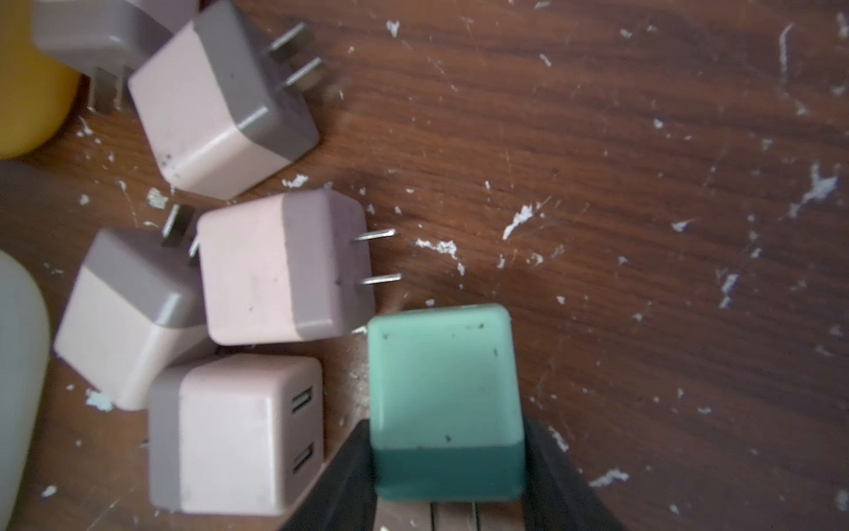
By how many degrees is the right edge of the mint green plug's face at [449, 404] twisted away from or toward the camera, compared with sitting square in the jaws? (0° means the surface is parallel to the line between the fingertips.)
toward the camera by 6°
